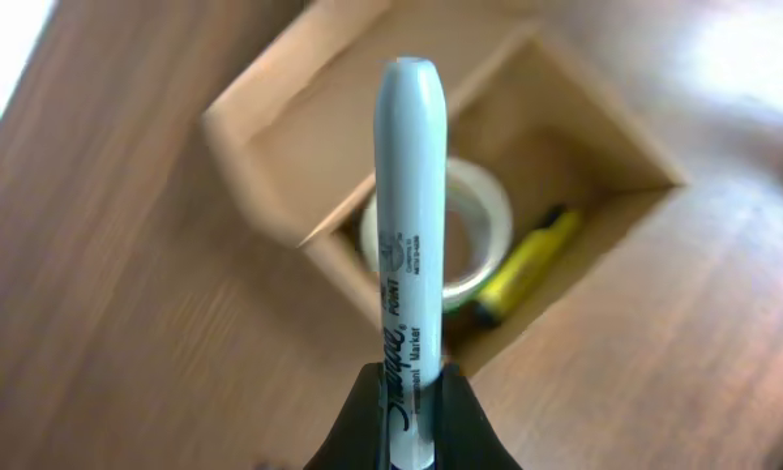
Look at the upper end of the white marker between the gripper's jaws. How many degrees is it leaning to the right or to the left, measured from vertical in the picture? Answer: 0°
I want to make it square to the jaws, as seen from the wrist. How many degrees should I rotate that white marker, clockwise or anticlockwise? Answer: 0°
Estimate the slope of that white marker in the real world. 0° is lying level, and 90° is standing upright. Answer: 15°
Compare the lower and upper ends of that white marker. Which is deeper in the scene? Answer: The lower end
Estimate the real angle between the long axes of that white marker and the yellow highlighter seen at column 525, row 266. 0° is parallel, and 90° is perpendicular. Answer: 58°
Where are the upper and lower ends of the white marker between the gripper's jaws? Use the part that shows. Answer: column 412, row 58 and column 410, row 469
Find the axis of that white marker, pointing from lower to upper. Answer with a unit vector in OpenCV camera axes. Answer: [-0.01, -0.95, -0.31]
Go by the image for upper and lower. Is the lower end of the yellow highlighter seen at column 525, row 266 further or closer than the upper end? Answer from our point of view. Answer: Closer
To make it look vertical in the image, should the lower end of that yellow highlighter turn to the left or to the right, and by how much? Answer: Turn it 40° to the right
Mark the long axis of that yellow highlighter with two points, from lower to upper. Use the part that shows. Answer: column 480, row 322 and column 572, row 209
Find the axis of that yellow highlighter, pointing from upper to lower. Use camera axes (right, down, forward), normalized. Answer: [-0.68, 0.67, -0.30]
